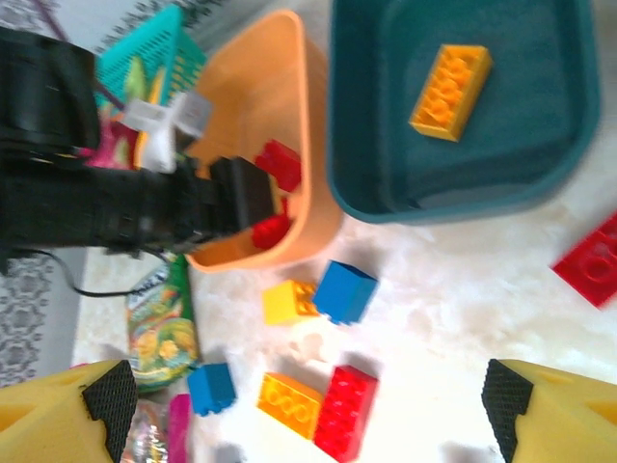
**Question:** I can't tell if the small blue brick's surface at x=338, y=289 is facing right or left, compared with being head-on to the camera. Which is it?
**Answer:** Left.

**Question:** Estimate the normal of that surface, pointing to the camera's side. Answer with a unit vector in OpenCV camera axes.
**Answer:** x=-0.61, y=-0.20, z=-0.76

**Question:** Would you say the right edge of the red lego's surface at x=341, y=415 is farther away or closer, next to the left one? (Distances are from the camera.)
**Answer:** Closer.

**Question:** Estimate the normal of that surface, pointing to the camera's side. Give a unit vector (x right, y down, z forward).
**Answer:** x=-0.58, y=-0.22, z=-0.78

